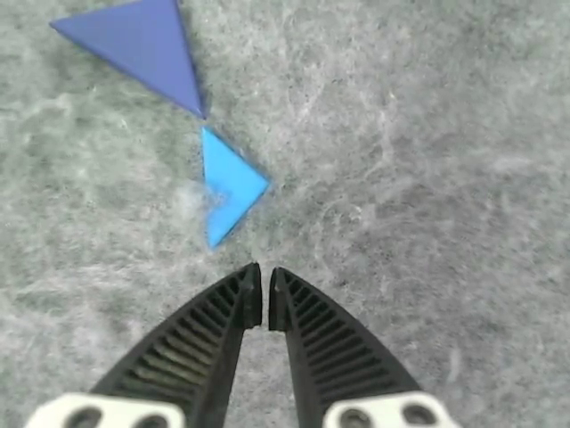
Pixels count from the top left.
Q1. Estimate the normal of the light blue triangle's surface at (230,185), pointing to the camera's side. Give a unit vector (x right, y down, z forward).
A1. x=-0.05, y=0.02, z=-1.00

